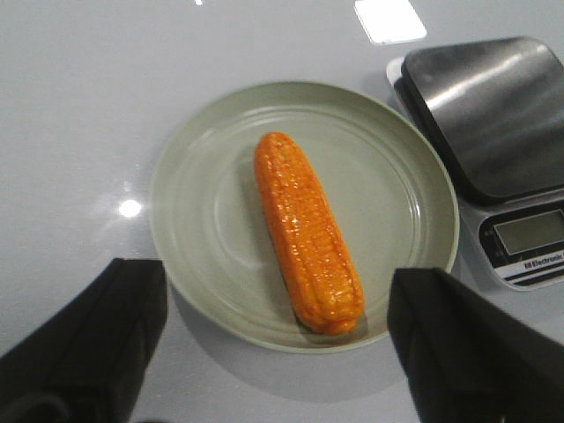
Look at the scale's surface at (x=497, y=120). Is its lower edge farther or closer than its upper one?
closer

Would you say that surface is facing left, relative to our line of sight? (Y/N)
N

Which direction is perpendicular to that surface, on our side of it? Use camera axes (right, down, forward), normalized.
x=0.10, y=-0.46, z=-0.88

